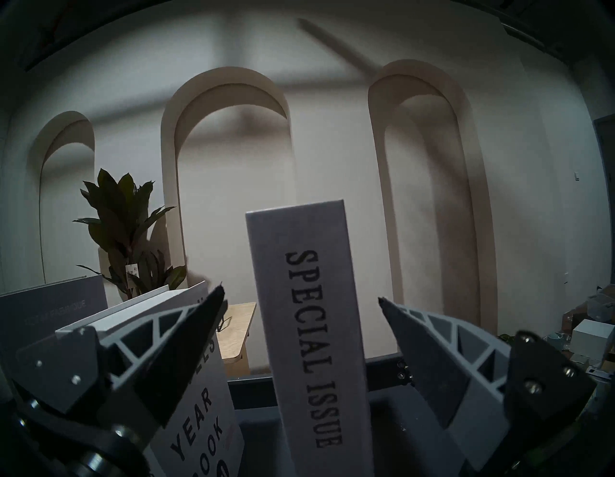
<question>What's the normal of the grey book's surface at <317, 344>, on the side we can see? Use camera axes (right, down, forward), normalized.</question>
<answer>(0.06, 0.03, -1.00)</answer>
